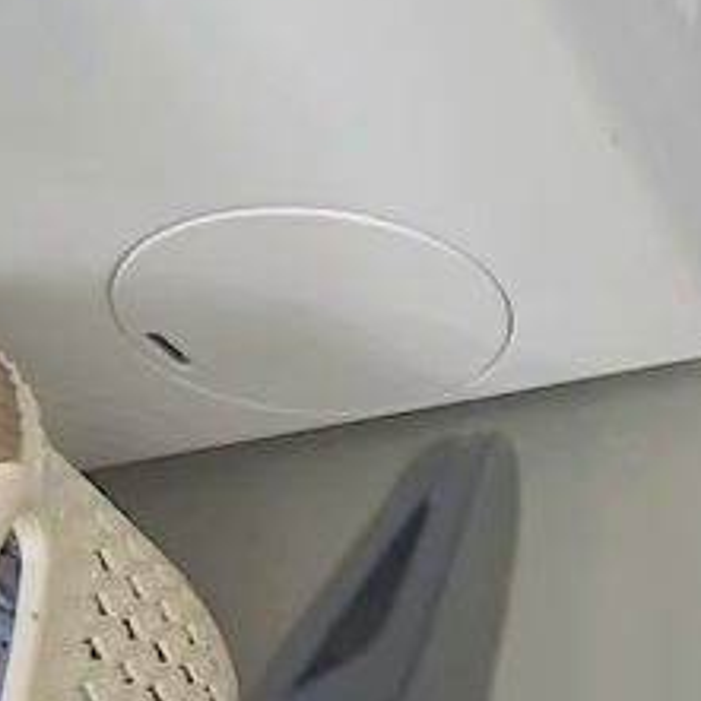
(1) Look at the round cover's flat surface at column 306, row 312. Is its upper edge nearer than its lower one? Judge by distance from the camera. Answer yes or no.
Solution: yes
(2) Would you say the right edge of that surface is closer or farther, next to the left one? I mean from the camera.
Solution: closer
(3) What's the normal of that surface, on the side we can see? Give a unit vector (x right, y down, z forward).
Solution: x=-0.08, y=0.86, z=-0.50
